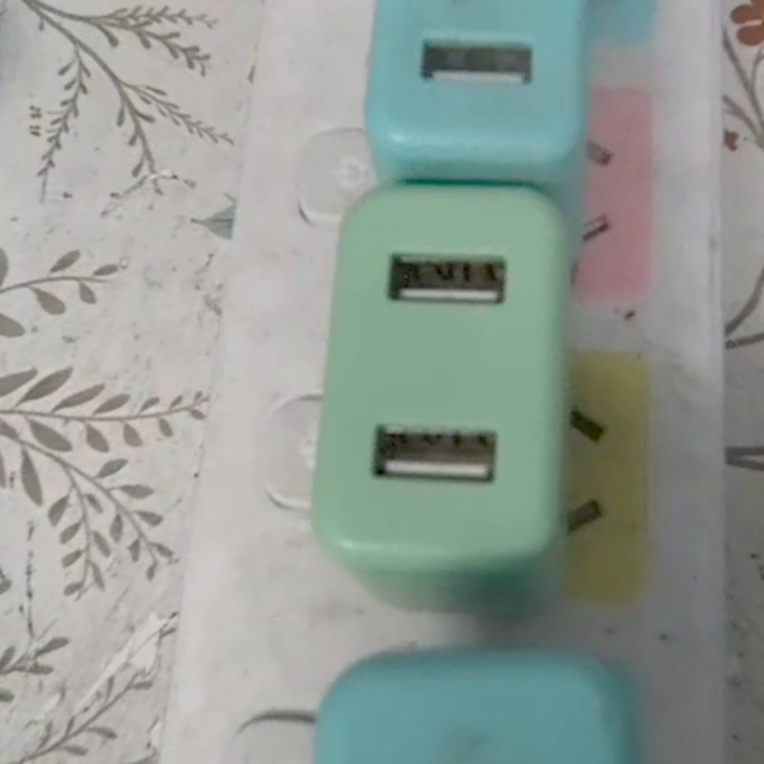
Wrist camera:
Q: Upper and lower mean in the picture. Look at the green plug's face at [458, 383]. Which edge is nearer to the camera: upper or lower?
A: lower
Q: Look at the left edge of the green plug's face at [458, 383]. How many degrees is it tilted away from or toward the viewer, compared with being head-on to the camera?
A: away by 5°
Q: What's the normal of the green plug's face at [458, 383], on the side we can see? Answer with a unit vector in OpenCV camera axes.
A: x=-0.15, y=-0.27, z=-0.95
